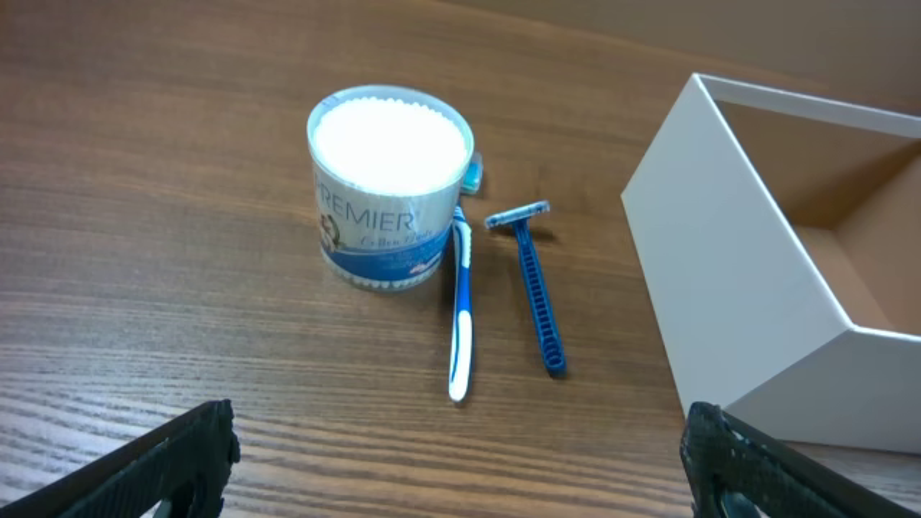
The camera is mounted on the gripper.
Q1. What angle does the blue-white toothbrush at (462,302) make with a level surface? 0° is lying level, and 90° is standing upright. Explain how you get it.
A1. Ends: lower (461,402); upper (463,206)
Axis, upper to lower (right, down, forward): (-0.01, 0.79, -0.62)
Up: (0.18, -0.64, -0.75)
Result: 3°

